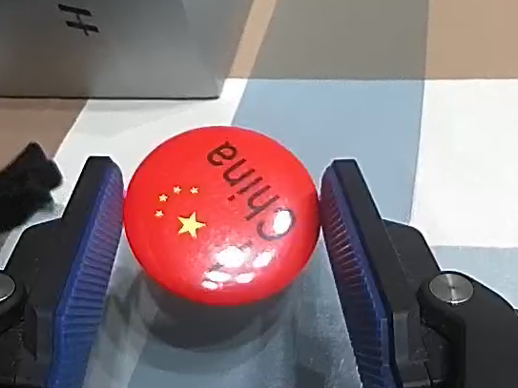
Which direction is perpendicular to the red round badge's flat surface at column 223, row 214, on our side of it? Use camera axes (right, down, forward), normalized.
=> x=0.08, y=-0.43, z=-0.90
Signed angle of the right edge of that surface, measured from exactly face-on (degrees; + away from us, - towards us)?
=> 2
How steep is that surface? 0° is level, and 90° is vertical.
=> 20°
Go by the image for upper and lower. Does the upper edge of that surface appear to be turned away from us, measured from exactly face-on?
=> yes
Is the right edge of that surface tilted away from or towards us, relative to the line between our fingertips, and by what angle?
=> away by 2°
